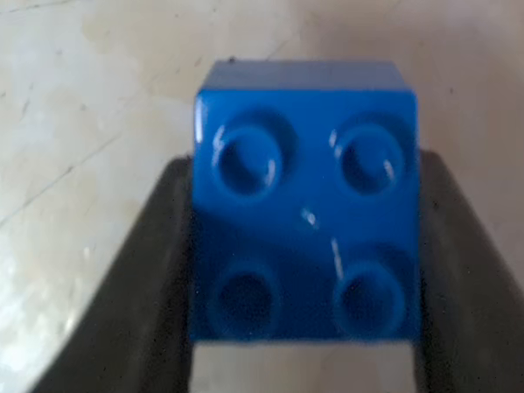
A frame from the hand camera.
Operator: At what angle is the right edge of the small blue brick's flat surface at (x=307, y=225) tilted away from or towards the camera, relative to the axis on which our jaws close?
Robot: Away from the camera by 1°.
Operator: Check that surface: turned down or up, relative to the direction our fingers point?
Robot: Up.
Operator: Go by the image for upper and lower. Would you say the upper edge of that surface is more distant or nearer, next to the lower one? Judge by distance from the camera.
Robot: Nearer.
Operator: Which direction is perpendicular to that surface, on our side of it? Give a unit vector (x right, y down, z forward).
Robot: [-0.04, 0.32, -0.95]
